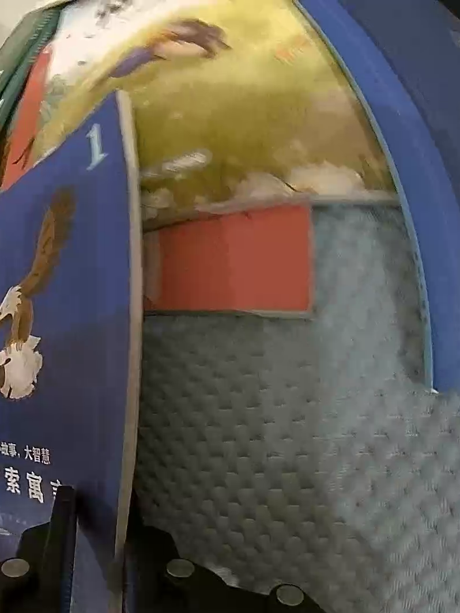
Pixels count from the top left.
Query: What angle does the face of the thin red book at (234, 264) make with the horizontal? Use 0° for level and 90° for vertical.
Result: 2 degrees
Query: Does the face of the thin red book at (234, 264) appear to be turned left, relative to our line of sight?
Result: yes
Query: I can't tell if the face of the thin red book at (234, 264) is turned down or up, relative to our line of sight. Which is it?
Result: up
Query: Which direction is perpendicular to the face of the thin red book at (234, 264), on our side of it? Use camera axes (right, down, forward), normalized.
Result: [-0.44, -0.19, -0.88]
